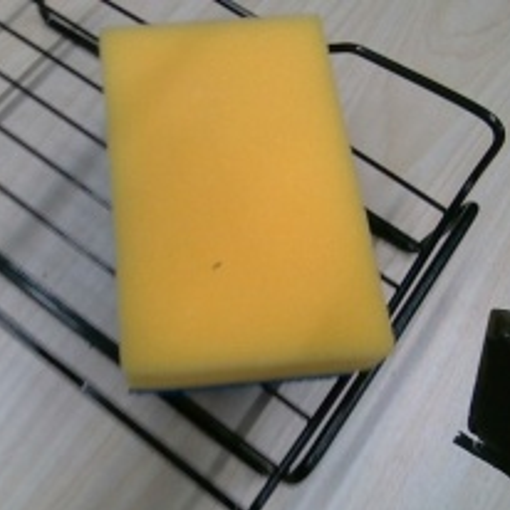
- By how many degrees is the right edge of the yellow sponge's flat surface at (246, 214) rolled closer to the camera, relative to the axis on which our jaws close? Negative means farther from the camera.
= 0
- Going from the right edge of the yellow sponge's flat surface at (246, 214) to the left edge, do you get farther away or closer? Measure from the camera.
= closer
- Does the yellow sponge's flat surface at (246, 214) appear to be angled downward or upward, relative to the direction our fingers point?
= upward
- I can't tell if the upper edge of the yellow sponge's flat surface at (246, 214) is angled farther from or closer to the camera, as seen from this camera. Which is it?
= farther from the camera
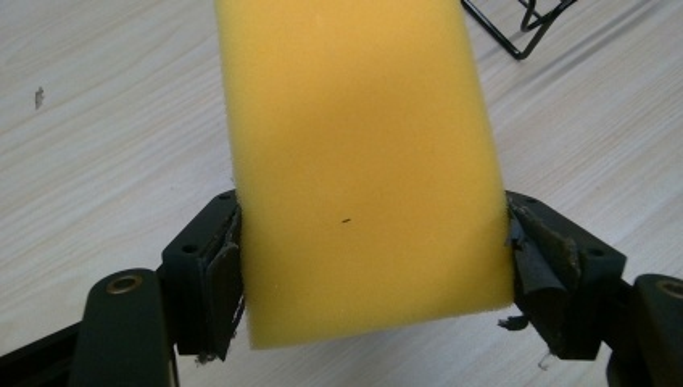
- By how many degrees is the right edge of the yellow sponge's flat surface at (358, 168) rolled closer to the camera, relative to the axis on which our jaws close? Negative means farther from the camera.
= 1
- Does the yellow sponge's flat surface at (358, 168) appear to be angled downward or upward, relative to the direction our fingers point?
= upward
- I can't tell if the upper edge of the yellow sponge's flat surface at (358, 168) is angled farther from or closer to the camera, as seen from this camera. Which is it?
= farther from the camera
